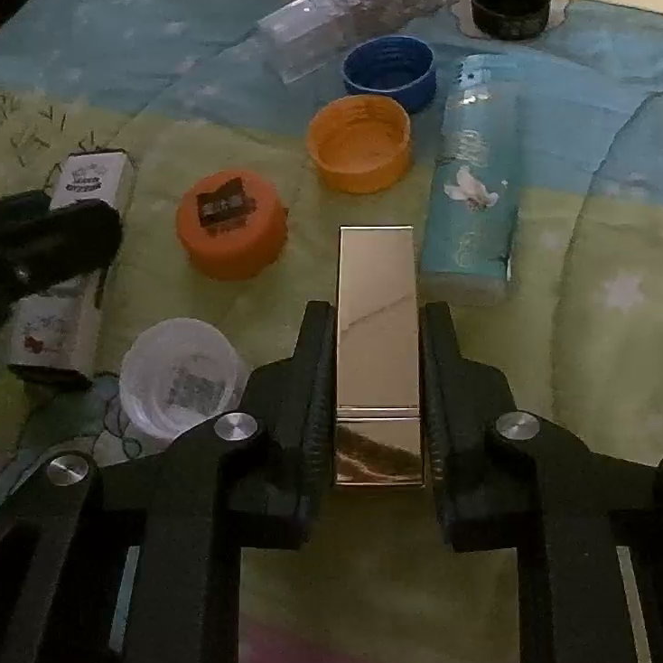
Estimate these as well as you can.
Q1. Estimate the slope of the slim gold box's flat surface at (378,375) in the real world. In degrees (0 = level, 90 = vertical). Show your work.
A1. Normal (right, down, forward): x=-0.06, y=-0.43, z=-0.90
Up: x=-0.18, y=-0.39, z=-0.90
Result: 7°.

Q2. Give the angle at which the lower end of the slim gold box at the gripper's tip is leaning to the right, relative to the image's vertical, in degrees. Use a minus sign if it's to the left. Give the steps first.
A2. Ends: lower (380,486); upper (375,226)
Result: 1

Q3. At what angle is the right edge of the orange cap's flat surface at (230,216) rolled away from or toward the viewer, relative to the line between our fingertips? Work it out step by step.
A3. Normal (right, down, forward): x=-0.18, y=-0.37, z=-0.91
Line between the fingertips: x=1.00, y=0.01, z=-0.09
Result: 6° toward.

